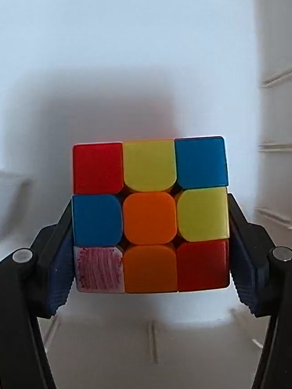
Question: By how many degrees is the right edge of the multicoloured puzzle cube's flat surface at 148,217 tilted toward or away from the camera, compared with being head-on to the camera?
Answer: 1° toward the camera

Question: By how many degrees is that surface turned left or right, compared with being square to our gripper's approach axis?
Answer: 0°

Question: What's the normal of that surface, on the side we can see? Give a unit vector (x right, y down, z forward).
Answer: (-0.02, 0.04, -1.00)

